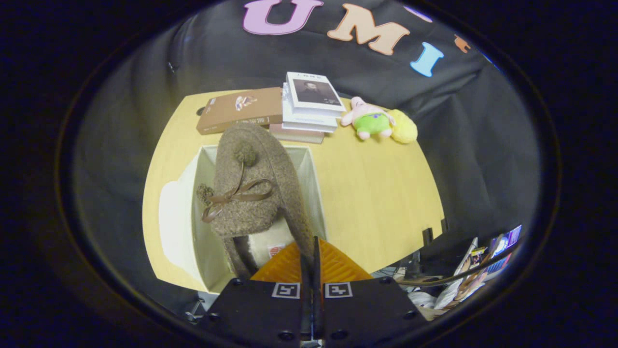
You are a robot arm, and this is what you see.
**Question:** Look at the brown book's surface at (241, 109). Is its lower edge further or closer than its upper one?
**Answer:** Closer.

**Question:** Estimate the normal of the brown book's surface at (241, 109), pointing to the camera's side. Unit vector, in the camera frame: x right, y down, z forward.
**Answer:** [0.09, -0.42, -0.90]

